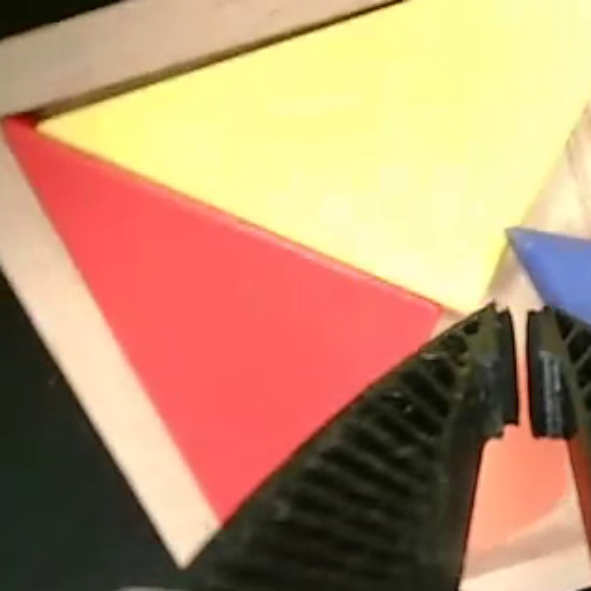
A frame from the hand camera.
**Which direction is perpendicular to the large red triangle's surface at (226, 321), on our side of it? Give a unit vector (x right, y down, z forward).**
[-0.20, 0.39, -0.90]

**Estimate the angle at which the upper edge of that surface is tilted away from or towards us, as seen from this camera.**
25 deg towards

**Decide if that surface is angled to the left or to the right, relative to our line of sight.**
left

